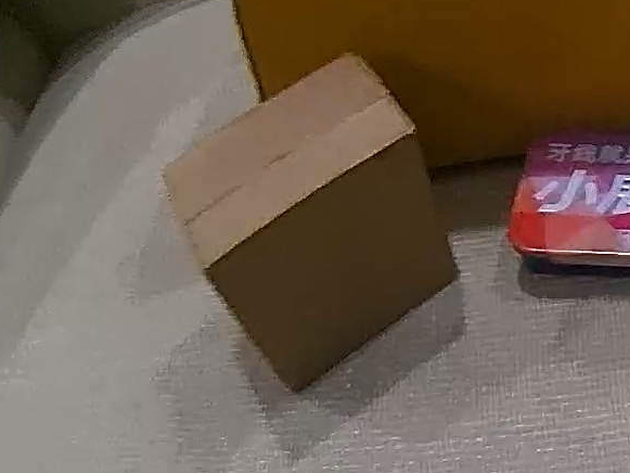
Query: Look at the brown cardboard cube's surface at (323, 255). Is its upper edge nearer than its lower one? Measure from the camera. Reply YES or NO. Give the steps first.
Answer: Normal (right, down, forward): [0.39, 0.58, -0.72]
Result: YES
